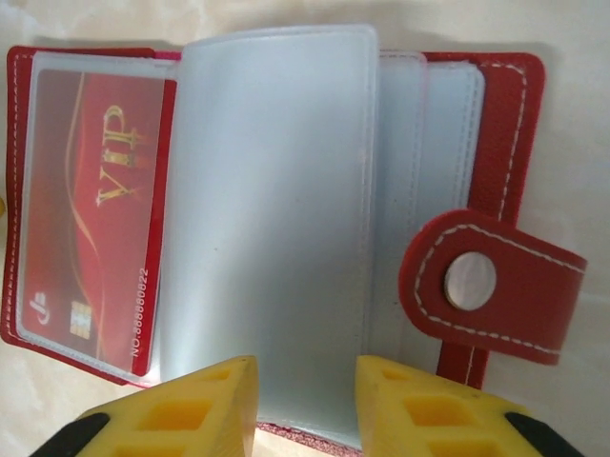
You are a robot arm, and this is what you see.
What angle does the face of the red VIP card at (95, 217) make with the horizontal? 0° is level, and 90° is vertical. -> 2°.
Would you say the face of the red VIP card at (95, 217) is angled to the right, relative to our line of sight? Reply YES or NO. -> NO
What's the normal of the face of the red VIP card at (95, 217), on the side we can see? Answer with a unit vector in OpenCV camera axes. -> (-0.36, 0.05, -0.93)
